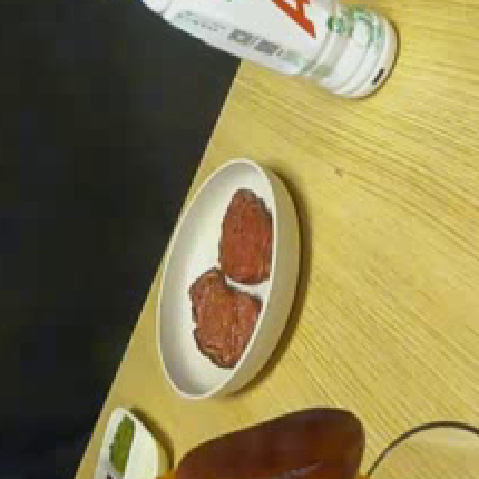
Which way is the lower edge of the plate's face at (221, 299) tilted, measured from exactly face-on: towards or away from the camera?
towards the camera
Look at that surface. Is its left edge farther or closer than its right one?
farther
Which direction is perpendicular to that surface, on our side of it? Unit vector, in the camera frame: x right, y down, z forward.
(-0.88, -0.17, -0.45)
